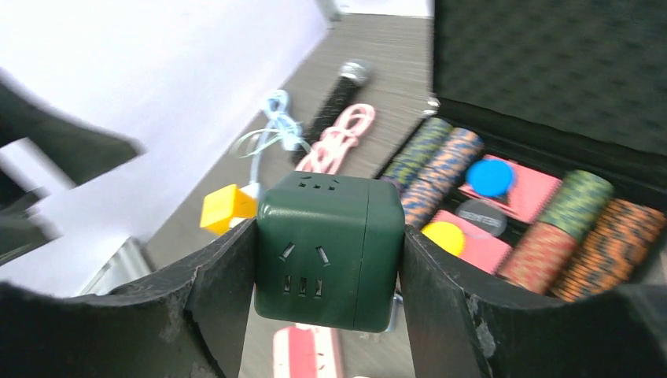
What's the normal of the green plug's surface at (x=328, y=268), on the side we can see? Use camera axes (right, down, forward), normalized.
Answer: (-0.11, 0.15, -0.98)
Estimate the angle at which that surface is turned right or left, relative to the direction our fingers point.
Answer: 8 degrees left
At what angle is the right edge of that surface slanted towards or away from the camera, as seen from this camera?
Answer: 7 degrees towards the camera
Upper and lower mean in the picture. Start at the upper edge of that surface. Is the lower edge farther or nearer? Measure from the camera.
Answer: farther
